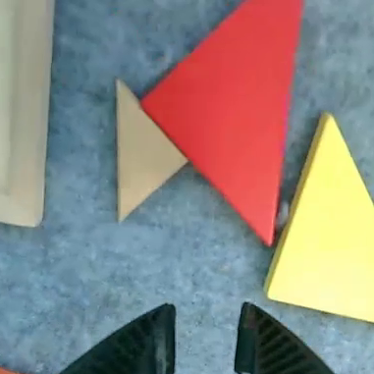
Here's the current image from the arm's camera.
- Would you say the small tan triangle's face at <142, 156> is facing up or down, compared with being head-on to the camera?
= Down.
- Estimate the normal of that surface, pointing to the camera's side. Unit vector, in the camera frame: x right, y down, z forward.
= [-0.01, 0.25, -0.97]
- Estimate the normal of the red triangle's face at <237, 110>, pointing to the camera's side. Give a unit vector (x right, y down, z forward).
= [-0.04, 0.21, -0.98]
